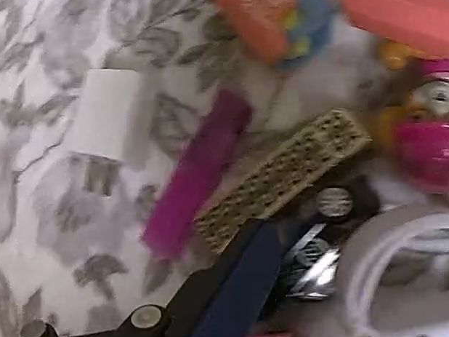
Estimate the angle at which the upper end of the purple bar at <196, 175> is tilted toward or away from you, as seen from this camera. 3° toward
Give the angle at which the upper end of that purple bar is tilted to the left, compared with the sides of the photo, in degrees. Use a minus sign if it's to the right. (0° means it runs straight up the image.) -28
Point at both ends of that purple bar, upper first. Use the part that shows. <242, 96> and <155, 257>
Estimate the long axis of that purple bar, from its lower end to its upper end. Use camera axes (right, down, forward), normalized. (0.51, -0.86, 0.00)
